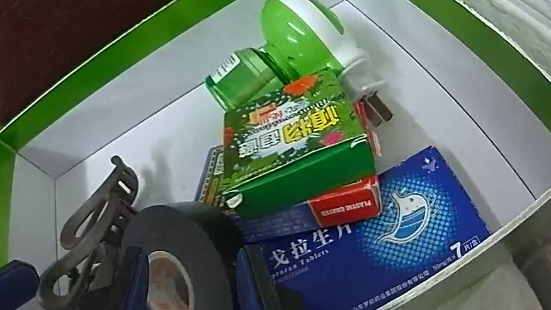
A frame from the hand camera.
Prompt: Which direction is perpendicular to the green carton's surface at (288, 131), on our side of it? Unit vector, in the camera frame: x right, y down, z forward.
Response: [-0.40, -0.71, -0.58]

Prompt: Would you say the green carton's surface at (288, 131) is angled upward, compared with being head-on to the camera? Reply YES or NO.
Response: YES

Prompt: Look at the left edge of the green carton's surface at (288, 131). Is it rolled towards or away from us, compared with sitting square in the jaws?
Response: away

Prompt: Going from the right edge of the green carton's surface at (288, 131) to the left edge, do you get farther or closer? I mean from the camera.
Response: farther

